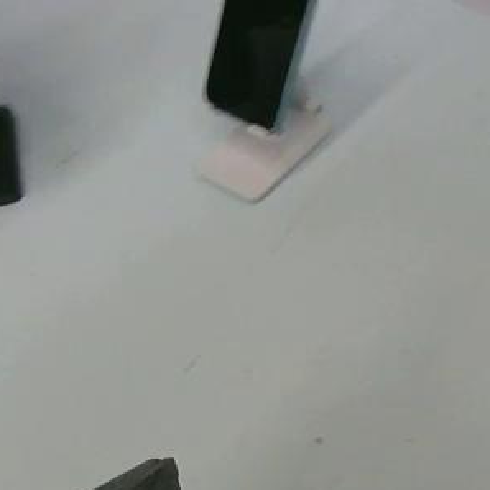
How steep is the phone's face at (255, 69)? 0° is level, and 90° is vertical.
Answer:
52°
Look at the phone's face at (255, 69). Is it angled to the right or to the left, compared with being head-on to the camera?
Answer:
left
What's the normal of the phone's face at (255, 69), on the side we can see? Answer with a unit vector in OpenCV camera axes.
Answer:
[-0.58, 0.10, -0.81]
